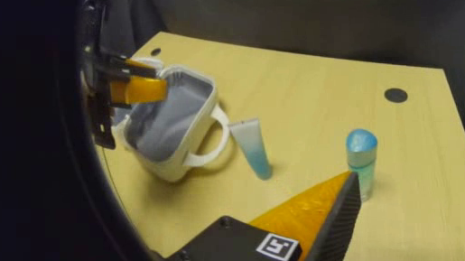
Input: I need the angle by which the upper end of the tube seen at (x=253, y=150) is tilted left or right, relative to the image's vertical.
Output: left by 22 deg
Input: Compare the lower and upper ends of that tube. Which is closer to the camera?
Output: upper
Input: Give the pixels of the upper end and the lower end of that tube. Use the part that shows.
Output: (x=242, y=120) and (x=266, y=180)
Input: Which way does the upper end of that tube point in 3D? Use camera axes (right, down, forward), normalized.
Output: [-0.24, -0.73, -0.64]
